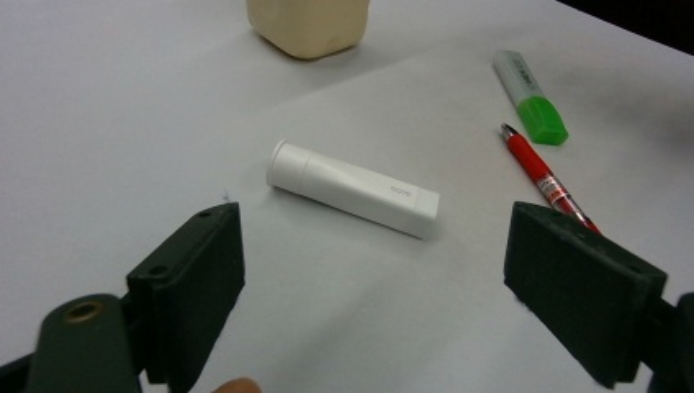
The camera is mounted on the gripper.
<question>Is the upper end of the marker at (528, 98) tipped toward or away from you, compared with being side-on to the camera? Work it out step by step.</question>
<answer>Ends: upper (500, 49); lower (555, 146)
Axis, lower to upper (right, down, forward): (0.01, -0.76, 0.65)
Result: away</answer>
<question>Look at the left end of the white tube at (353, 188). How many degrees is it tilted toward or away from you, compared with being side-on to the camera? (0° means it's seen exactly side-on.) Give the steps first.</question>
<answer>Ends: left (271, 160); right (435, 217)
Axis, right to left (right, down, forward): (-0.94, -0.33, 0.06)
Result: 3° away</answer>
